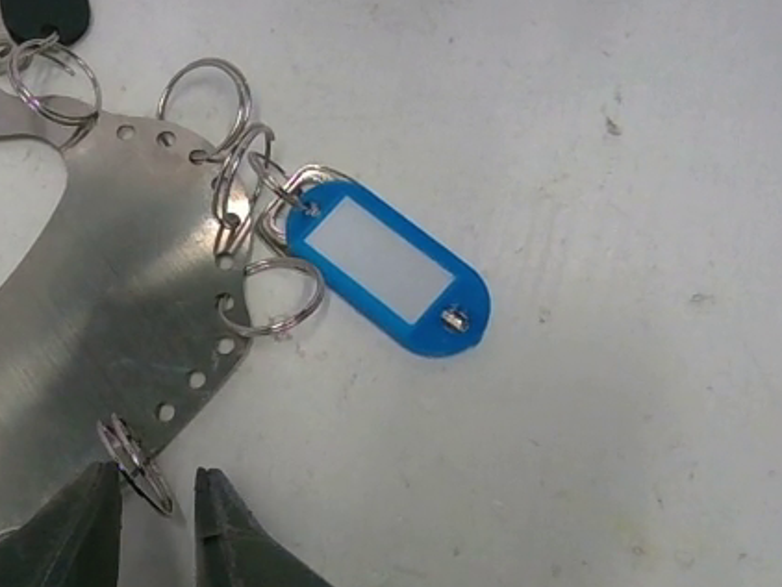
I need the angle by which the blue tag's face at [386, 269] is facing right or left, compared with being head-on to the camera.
Right by 9°
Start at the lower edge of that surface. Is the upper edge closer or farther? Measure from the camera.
Farther
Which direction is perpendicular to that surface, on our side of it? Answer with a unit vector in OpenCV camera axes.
x=0.15, y=-0.38, z=-0.91
